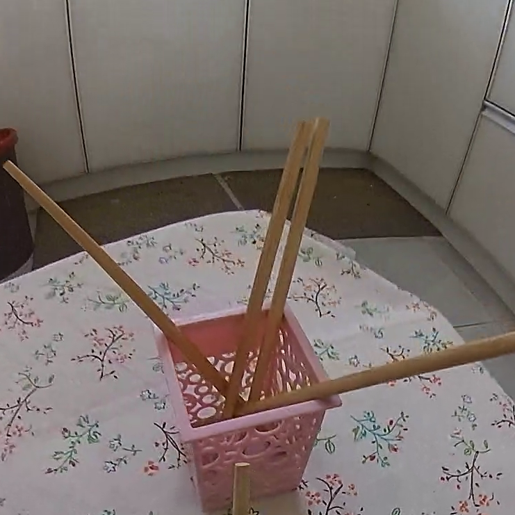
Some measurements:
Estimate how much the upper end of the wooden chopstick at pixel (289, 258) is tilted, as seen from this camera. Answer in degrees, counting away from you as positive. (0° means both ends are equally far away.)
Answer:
-1
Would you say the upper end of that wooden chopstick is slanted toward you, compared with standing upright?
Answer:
no
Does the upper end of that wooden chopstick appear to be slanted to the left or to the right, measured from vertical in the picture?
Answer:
right
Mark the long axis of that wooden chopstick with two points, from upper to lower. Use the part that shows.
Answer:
(323, 118) and (253, 402)
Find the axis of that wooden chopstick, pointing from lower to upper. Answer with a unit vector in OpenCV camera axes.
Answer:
x=0.22, y=-0.97, z=-0.04
